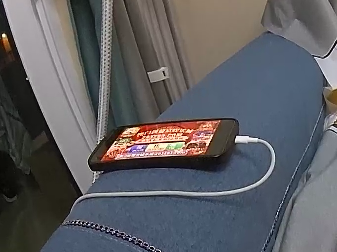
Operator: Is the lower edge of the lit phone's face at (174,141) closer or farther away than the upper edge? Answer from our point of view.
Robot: closer
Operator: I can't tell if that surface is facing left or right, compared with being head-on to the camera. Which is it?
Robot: left
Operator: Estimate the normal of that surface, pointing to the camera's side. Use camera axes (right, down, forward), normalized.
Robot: [-0.23, -0.86, -0.45]
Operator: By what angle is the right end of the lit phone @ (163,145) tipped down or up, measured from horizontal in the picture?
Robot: up by 6 deg
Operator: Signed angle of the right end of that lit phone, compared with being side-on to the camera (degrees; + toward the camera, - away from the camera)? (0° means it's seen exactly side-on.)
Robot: 22
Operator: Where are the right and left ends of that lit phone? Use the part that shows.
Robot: (239,139) and (87,155)
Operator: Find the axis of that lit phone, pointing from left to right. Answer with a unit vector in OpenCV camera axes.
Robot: [0.94, -0.08, -0.34]
